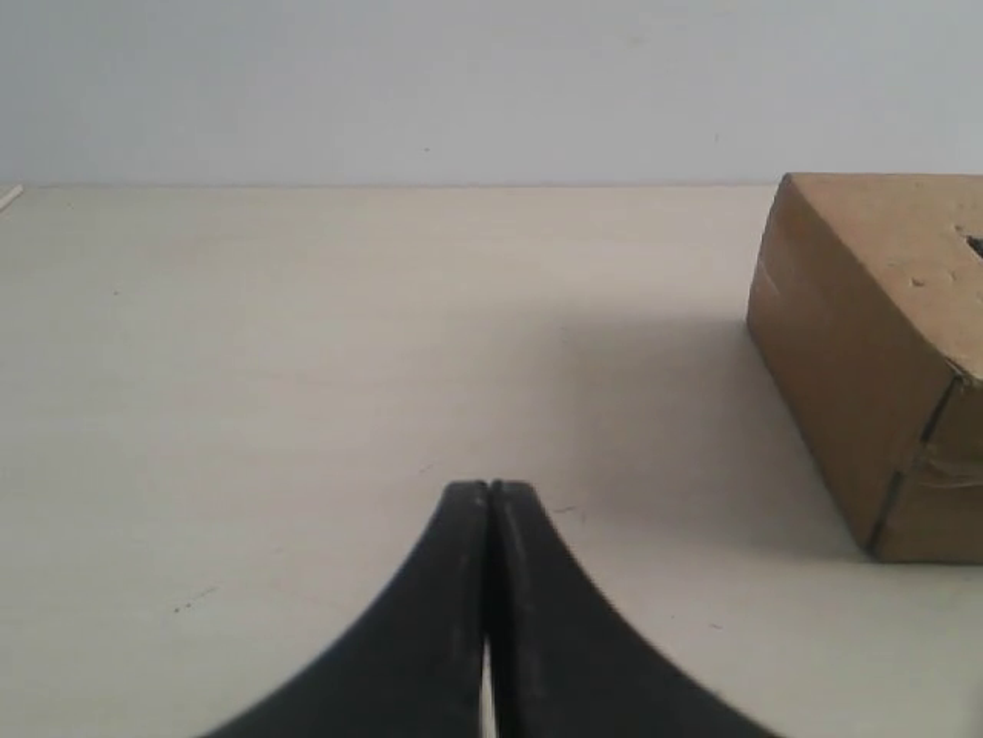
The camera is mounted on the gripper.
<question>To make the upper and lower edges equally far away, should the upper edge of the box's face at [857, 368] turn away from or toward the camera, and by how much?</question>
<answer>Turn it 2° toward the camera</answer>
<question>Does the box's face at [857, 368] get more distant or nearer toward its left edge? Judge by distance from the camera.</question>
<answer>More distant</answer>
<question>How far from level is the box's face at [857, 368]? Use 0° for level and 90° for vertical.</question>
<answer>88°</answer>
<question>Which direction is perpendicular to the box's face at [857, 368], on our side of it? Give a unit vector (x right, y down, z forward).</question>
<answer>[-1.00, -0.03, -0.03]</answer>
